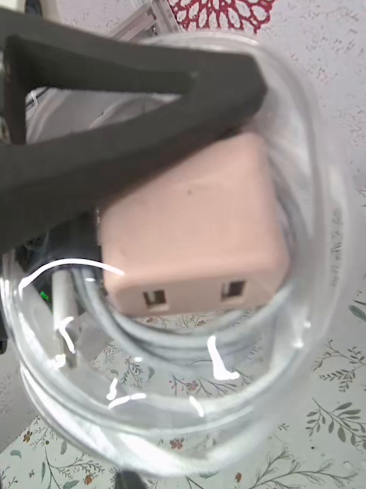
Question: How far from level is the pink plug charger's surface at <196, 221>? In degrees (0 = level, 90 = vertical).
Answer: 49 degrees

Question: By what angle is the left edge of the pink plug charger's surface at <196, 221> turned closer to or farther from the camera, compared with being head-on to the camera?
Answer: 4 degrees closer to the camera

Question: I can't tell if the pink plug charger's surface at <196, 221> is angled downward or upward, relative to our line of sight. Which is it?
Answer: upward

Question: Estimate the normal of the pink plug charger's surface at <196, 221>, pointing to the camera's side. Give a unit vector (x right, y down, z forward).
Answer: [0.03, -0.31, -0.95]

